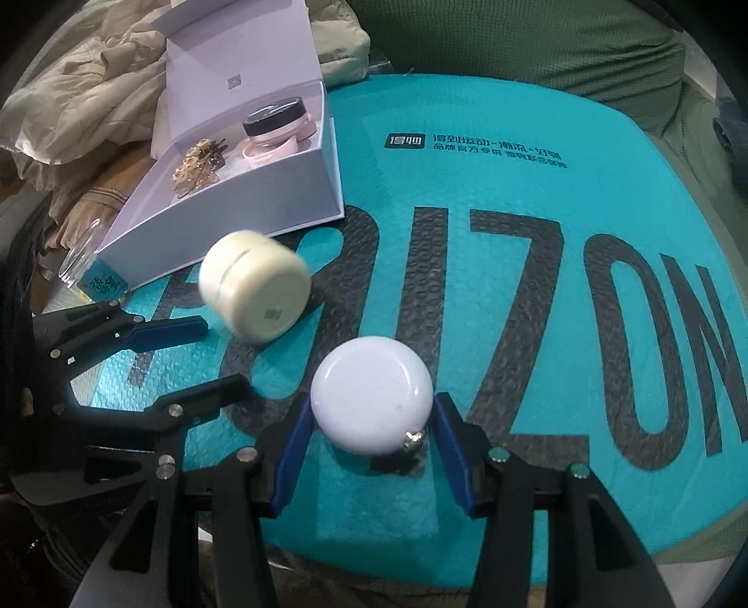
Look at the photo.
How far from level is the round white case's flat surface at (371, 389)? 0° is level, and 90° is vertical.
4°

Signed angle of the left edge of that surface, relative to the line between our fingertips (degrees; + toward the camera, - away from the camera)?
-6

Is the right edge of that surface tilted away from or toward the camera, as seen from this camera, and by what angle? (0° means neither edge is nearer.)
6° toward

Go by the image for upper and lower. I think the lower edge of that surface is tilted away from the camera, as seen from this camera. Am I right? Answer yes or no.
No

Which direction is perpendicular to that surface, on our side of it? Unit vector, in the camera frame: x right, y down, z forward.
(-0.09, -0.54, -0.84)

